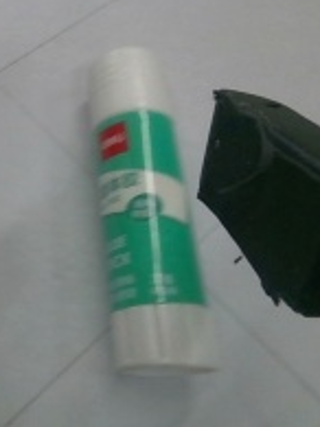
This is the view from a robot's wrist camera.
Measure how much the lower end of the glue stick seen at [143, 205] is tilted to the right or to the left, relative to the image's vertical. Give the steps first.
Ends: lower [162, 373]; upper [125, 47]
Result: Right by 6°
